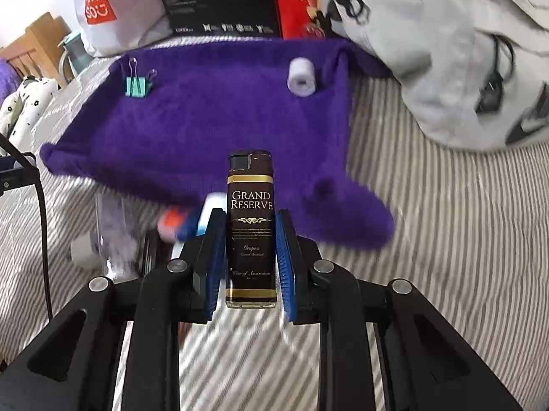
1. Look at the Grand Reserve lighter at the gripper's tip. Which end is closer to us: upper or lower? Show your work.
Ends: lower [250, 308]; upper [250, 150]
Axis, upper to lower (right, down, forward): [0.03, 0.97, -0.25]
Result: the lower end
